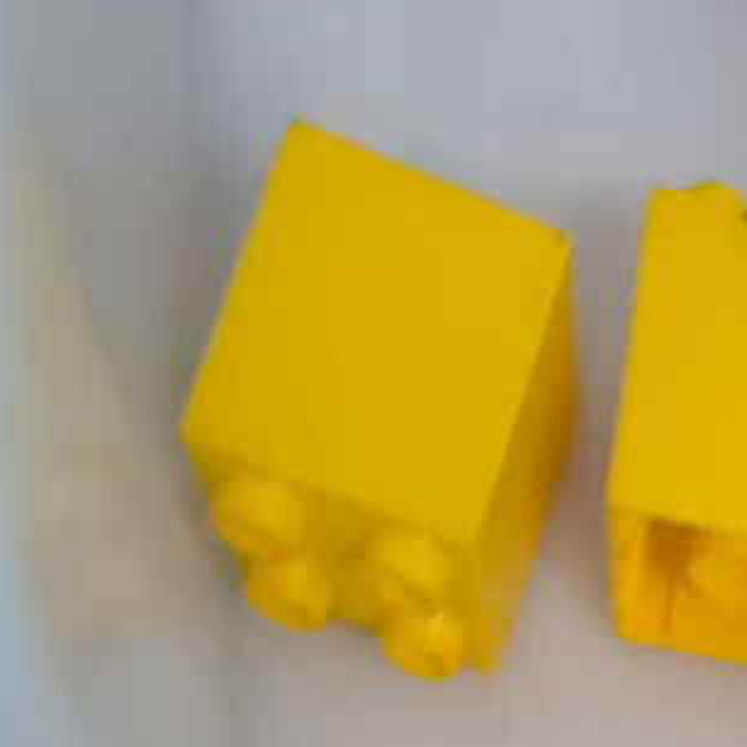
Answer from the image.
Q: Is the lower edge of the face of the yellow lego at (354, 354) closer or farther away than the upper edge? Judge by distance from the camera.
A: closer
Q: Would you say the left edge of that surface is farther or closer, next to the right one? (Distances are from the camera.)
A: farther
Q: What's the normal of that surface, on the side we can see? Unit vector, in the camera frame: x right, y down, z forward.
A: [-0.15, -0.53, -0.83]
